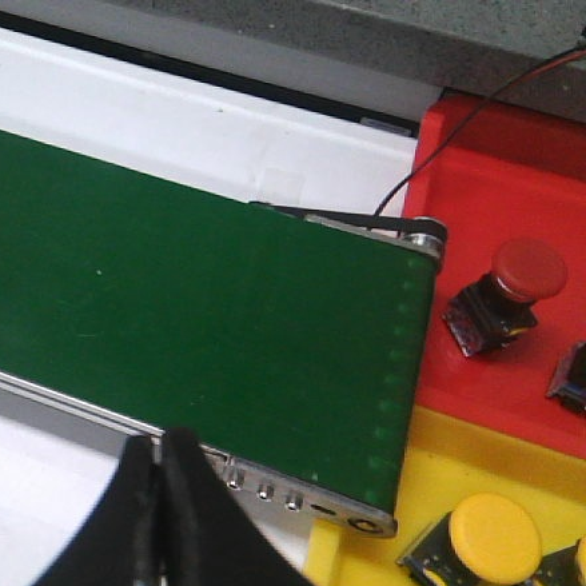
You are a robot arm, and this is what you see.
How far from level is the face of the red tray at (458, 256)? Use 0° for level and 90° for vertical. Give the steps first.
Normal (right, down, forward): [0.19, -0.53, -0.82]
Up: [0.18, -0.52, -0.83]
Result: 1°.

